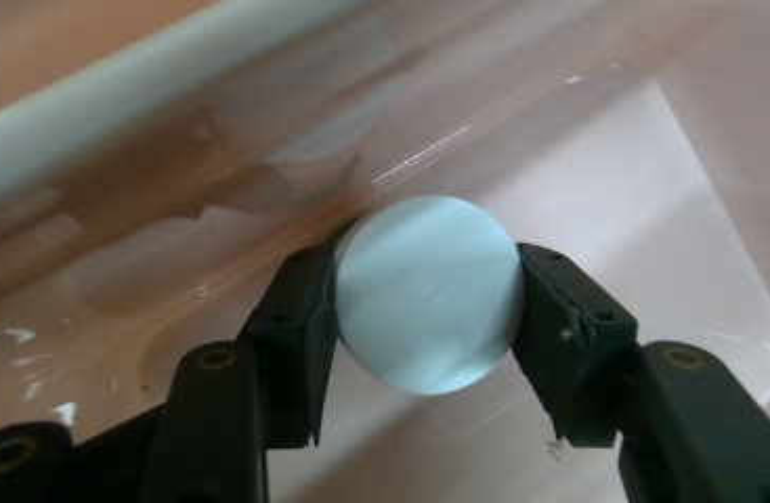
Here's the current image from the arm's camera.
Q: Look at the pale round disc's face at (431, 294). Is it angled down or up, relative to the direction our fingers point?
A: up
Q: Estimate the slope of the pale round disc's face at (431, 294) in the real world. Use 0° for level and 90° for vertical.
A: 4 degrees
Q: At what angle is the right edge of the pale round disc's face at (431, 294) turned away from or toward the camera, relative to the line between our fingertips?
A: away from the camera by 5 degrees
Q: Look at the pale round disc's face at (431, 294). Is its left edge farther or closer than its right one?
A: closer
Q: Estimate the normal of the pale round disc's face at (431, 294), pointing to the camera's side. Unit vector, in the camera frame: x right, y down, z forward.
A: x=0.10, y=-0.03, z=-0.99
